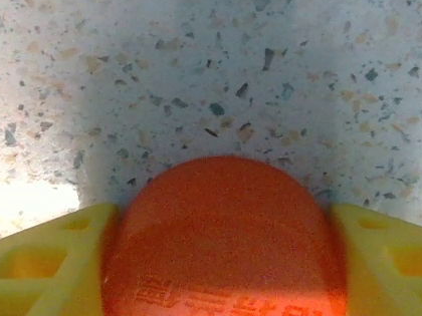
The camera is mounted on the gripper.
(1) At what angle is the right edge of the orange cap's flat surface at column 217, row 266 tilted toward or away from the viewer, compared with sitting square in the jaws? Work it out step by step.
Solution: Normal (right, down, forward): (-0.03, 0.42, -0.91)
Line between the fingertips: (1.00, -0.01, -0.03)
Result: 0°.
